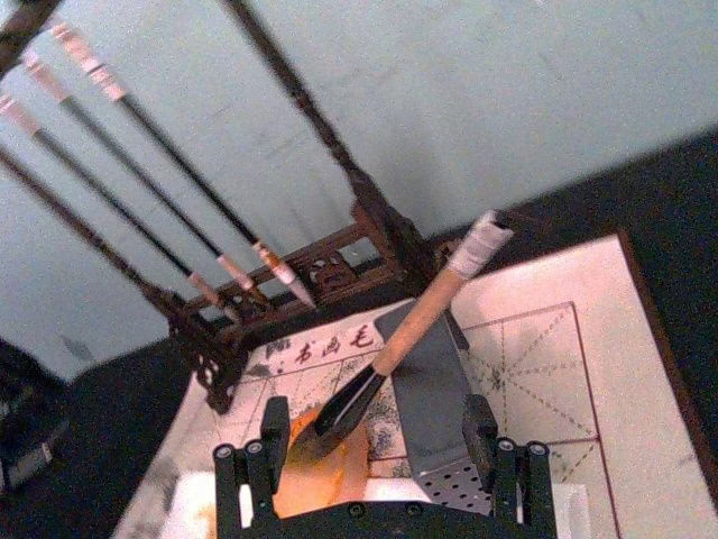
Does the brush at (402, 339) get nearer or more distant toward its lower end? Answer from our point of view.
more distant
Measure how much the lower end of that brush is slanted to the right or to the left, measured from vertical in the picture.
39° left
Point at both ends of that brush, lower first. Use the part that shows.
(296, 470) and (505, 213)
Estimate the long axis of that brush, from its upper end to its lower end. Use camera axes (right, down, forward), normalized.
x=-0.47, y=0.72, z=0.51
